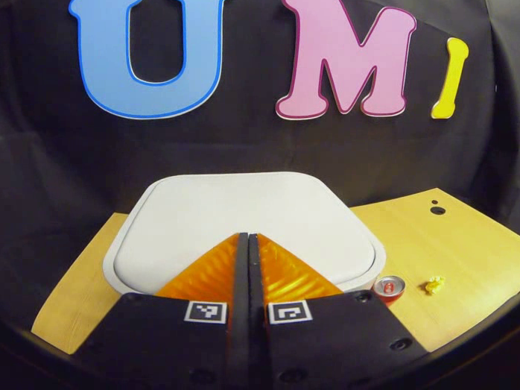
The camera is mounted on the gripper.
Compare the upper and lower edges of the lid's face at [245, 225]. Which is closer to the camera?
Lower
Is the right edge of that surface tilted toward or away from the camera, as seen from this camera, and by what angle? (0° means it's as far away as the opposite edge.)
0°
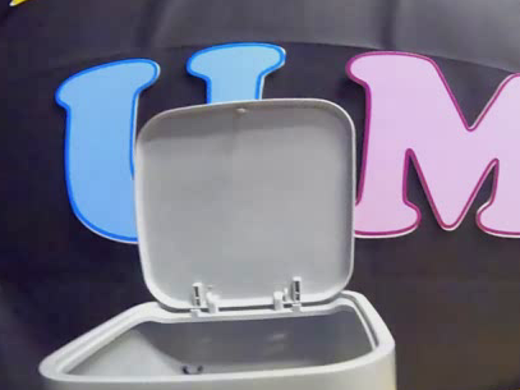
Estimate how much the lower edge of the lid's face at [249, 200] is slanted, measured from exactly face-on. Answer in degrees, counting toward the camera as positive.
-2
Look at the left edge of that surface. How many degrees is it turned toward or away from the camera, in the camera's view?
Away by 6°
